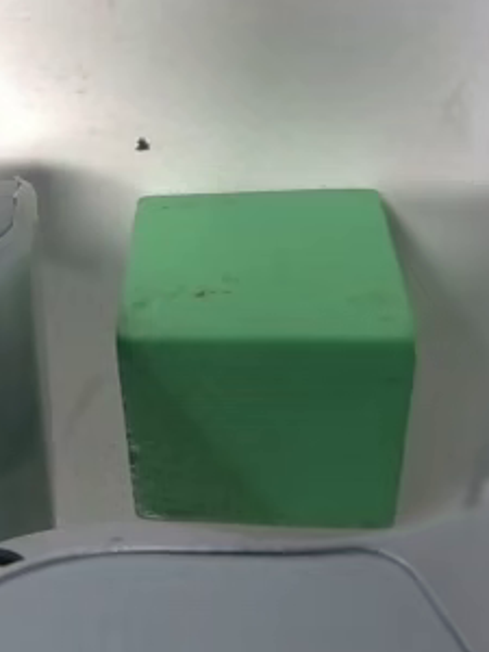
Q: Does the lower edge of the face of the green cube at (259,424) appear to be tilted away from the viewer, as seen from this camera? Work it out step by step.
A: Normal (right, down, forward): [0.05, 0.56, -0.82]
Result: yes
